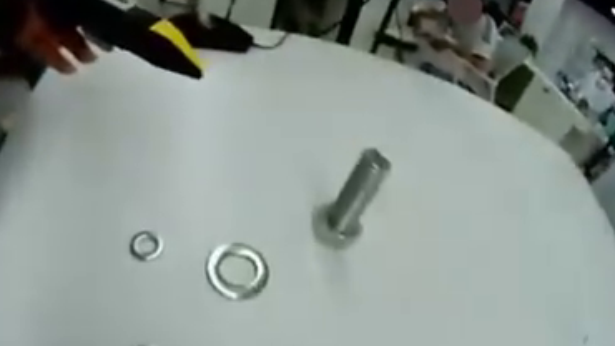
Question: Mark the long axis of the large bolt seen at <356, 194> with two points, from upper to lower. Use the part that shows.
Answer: <379, 150> and <332, 238>

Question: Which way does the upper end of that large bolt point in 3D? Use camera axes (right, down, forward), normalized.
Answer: x=0.30, y=-0.75, z=-0.58

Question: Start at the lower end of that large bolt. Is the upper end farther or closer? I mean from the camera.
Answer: Closer.

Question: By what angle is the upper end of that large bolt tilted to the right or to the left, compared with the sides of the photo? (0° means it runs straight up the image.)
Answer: 28° to the right.

